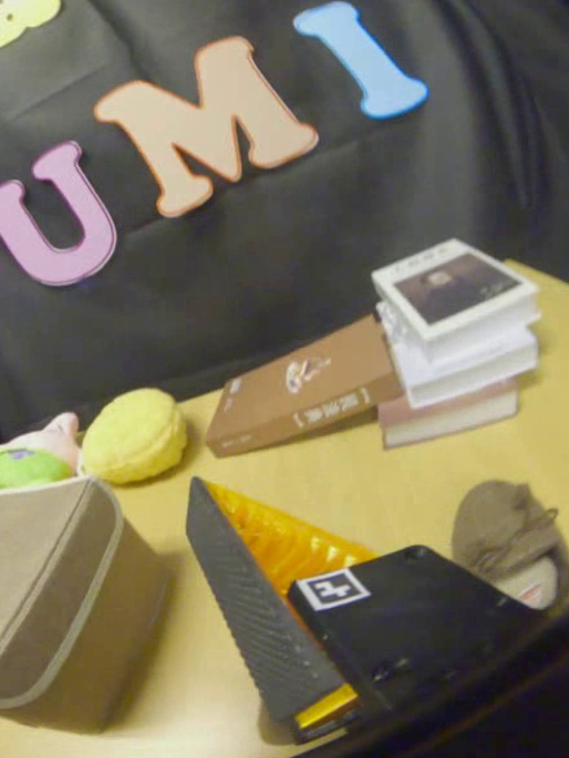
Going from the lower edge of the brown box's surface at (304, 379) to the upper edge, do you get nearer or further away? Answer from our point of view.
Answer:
Further away
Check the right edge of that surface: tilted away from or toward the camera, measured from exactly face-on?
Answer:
Toward
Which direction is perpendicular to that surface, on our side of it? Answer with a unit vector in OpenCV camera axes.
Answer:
[-0.46, -0.76, -0.46]
